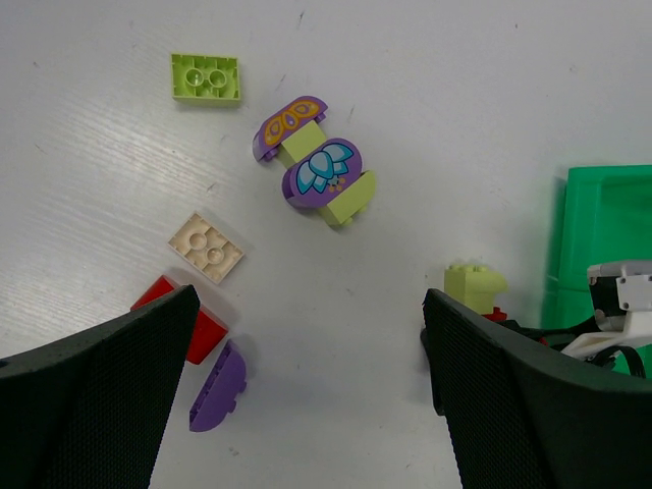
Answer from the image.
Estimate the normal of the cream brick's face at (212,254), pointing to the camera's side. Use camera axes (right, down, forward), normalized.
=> (0.38, 0.06, -0.92)
